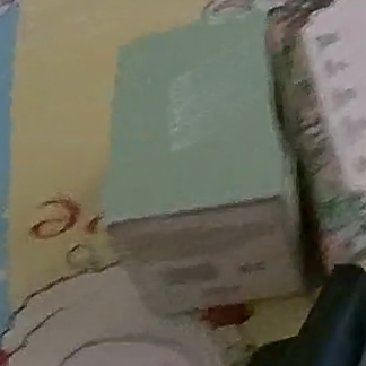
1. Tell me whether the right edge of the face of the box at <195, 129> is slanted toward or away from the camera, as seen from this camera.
toward
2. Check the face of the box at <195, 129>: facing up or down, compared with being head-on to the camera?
up
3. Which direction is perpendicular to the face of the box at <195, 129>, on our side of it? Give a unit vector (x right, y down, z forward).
[-0.25, -0.58, -0.77]
